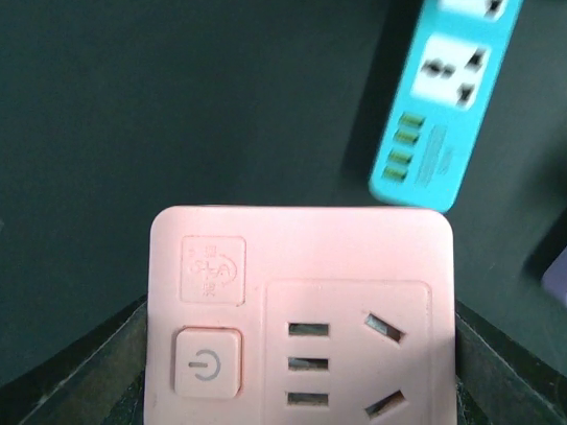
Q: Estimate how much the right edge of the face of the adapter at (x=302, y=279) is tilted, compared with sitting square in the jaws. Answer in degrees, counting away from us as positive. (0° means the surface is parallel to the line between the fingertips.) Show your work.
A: Normal (right, down, forward): x=-0.08, y=0.00, z=-1.00
Line between the fingertips: x=1.00, y=0.01, z=-0.05
Result: -2
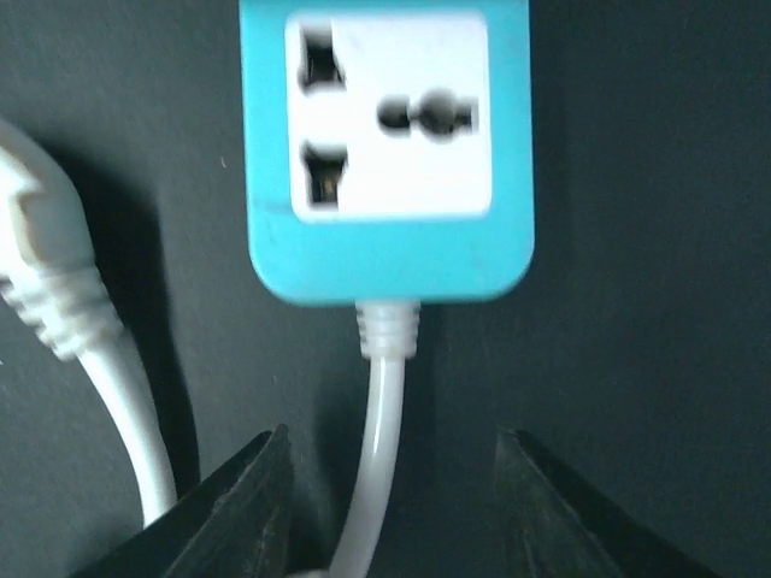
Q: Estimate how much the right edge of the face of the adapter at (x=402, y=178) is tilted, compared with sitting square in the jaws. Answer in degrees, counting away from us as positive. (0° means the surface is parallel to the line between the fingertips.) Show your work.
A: Normal (right, down, forward): x=0.04, y=0.04, z=-1.00
Line between the fingertips: x=1.00, y=-0.01, z=-0.01
Result: 3
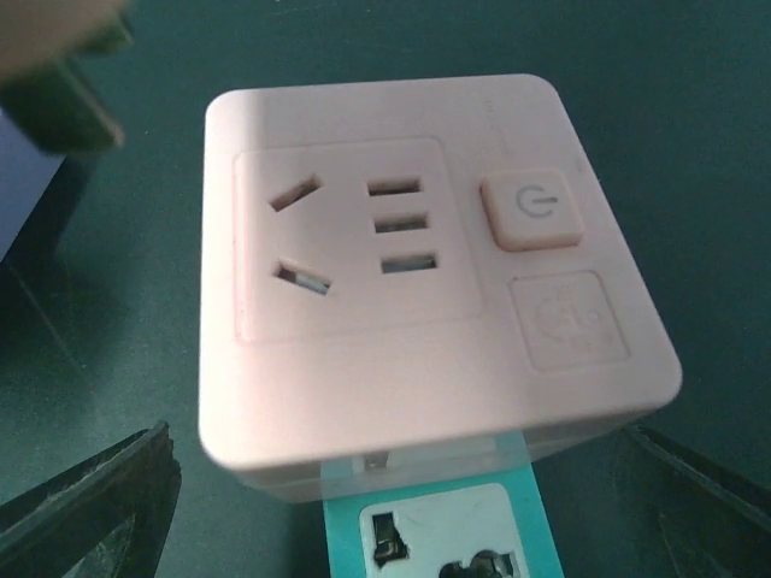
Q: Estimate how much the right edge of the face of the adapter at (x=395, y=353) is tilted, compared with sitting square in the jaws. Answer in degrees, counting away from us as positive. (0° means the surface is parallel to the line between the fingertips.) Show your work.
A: Normal (right, down, forward): x=0.06, y=-0.45, z=-0.89
Line between the fingertips: x=1.00, y=-0.01, z=-0.01
Result: 4
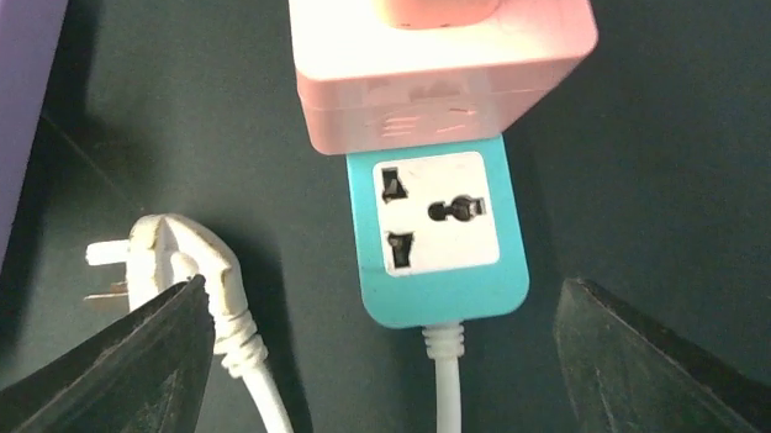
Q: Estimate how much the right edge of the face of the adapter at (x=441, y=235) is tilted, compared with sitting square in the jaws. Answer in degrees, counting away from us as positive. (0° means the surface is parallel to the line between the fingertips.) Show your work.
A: Normal (right, down, forward): x=0.03, y=-0.09, z=-1.00
Line between the fingertips: x=1.00, y=0.00, z=0.00
Result: 1
